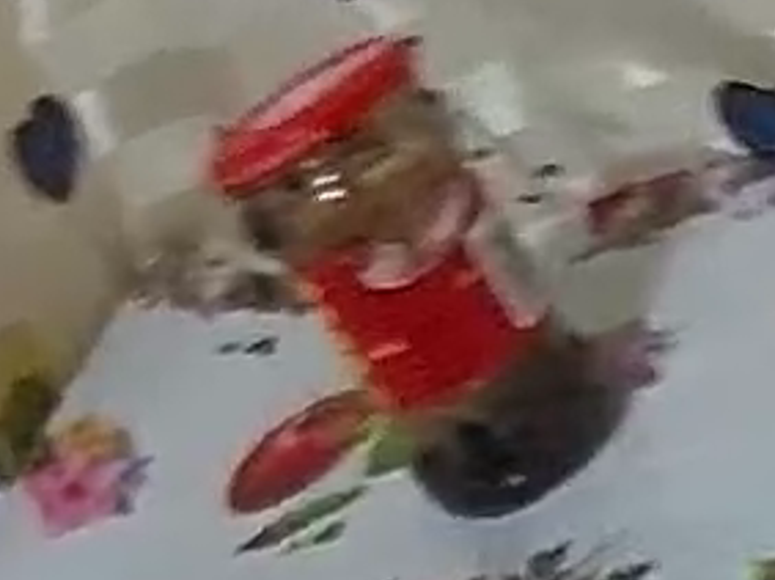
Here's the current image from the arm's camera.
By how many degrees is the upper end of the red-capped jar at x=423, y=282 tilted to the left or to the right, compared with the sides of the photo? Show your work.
Ends: upper x=295, y=79; lower x=555, y=486
Result: 33° left.
